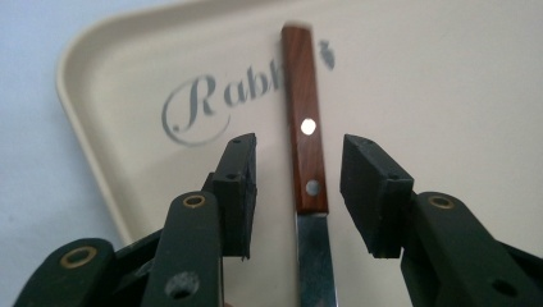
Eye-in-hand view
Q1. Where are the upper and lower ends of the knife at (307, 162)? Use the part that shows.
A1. (296, 23) and (318, 306)

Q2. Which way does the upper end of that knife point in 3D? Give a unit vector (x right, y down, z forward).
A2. (-0.04, -0.95, 0.31)

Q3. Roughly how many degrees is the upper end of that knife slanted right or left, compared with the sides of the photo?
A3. 5° left

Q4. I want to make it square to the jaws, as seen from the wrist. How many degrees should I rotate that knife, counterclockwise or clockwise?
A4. Turn it 3° clockwise

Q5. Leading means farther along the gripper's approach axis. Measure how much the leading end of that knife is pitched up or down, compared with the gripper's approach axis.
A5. 55° up

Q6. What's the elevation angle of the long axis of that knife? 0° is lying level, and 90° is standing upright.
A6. 3°

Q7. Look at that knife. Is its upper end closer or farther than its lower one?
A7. Farther

